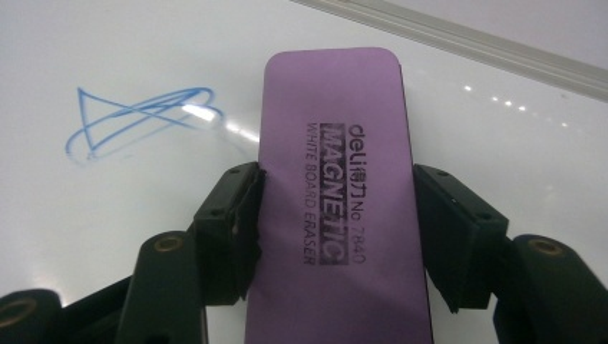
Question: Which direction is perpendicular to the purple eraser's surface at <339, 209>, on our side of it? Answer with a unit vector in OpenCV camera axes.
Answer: x=-0.07, y=-0.31, z=-0.95

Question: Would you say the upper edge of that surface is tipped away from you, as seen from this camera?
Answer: Yes

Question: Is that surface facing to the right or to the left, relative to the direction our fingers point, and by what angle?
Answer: 6 degrees left

